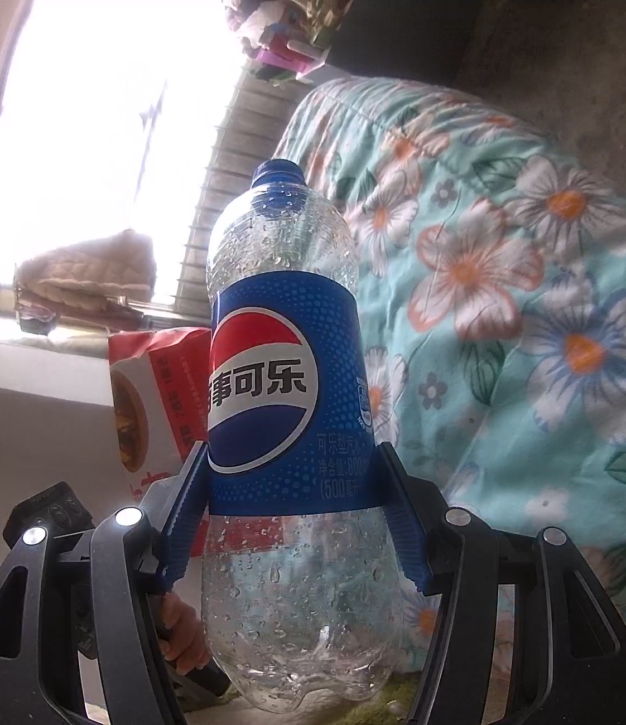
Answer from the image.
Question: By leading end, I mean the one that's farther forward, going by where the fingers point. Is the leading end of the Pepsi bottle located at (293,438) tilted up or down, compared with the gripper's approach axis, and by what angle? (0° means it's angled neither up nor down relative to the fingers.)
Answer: Up by 54 degrees

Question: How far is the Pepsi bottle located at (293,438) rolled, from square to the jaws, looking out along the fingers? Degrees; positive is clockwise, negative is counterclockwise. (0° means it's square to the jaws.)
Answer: -5

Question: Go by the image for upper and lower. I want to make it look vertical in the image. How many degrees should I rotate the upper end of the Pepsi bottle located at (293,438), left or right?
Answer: Turn it right by 4 degrees

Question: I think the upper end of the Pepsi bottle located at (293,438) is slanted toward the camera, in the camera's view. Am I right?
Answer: No

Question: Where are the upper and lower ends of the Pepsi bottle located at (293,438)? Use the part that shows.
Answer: (275,159) and (314,710)

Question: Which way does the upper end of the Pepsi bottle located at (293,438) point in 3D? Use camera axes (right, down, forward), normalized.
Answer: [-0.09, -0.92, 0.37]

